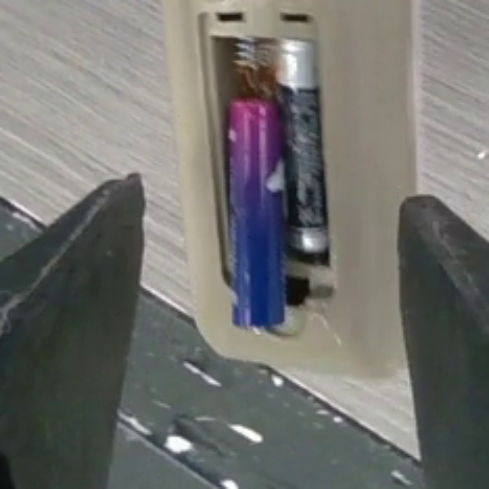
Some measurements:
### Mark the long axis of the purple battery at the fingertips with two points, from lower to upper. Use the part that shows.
(258,327) and (258,98)

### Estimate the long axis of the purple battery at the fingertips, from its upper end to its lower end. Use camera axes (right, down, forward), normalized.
(0.00, 0.95, 0.30)

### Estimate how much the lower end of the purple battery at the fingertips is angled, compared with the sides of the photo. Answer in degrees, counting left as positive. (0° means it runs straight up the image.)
0

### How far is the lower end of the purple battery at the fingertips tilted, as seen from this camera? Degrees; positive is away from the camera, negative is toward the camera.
16

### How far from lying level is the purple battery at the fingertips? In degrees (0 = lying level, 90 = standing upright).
4°.

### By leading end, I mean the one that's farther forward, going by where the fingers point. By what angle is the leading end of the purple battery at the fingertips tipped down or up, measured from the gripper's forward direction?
49° up.

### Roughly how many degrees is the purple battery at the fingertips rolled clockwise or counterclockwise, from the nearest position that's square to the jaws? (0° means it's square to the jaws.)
0°.

